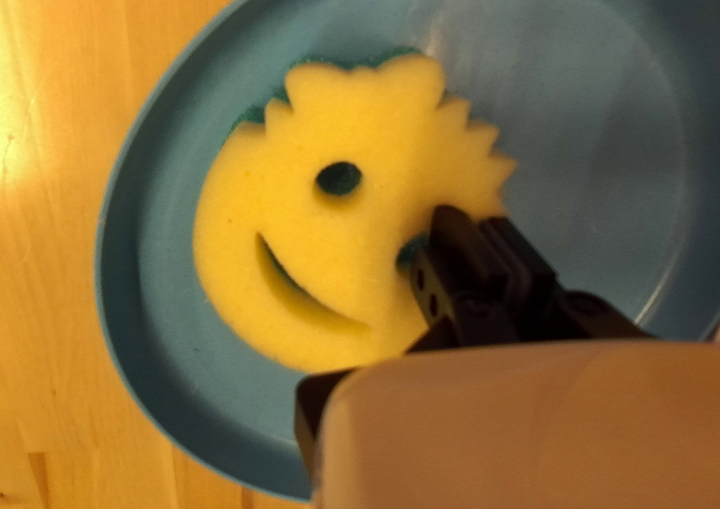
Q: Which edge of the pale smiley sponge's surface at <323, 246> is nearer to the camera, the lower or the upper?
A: upper
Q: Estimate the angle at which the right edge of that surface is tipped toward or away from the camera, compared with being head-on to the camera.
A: away by 3°
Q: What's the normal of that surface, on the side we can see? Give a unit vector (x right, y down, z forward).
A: x=0.11, y=0.35, z=-0.93
